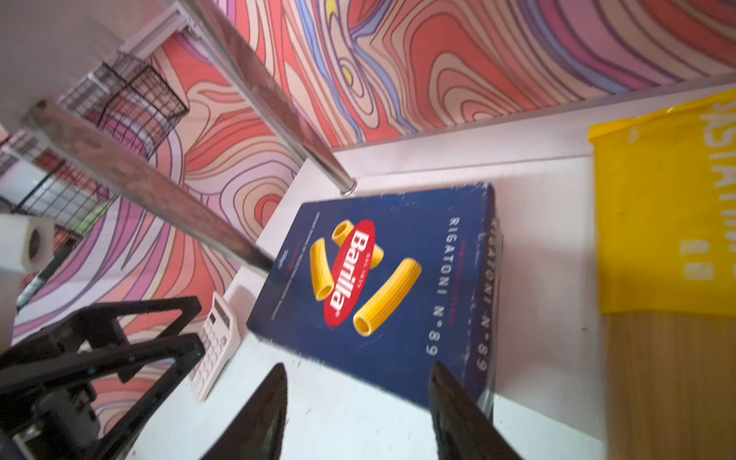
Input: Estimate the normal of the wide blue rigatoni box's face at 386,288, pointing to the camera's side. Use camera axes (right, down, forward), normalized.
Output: [-0.48, -0.53, -0.70]
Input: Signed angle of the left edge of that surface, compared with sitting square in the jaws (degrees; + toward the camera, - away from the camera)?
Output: -31
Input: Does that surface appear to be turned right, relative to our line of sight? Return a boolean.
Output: False
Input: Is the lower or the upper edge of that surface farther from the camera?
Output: The upper edge.
